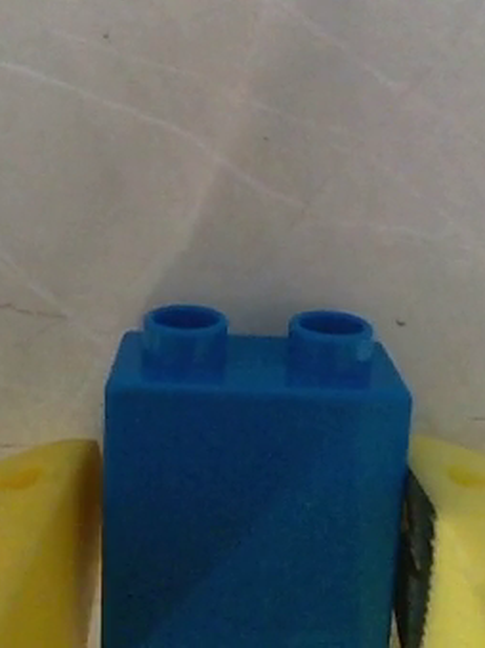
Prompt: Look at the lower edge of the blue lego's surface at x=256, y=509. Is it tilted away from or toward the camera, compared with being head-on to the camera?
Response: away

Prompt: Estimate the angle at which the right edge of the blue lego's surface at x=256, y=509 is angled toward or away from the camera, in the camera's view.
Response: away by 2 deg

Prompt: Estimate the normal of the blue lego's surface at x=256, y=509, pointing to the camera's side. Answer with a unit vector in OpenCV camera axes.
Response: [0.01, 0.30, -0.95]

